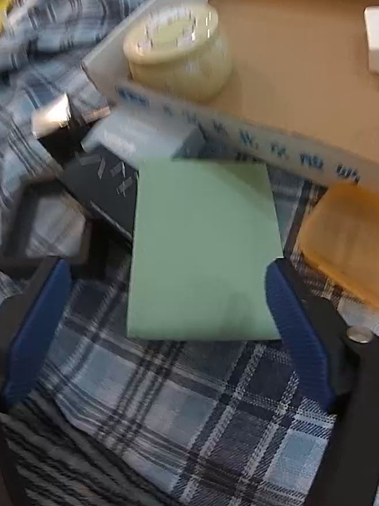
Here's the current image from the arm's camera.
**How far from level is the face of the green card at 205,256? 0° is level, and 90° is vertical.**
25 degrees.

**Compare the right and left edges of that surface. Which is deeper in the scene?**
Right.

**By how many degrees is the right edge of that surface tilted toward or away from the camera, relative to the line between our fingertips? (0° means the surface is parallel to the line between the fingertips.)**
Away by 4 degrees.

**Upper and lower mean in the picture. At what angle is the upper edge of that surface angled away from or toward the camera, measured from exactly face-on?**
Away by 26 degrees.

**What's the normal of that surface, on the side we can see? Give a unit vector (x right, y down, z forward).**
[0.14, -0.44, -0.89]

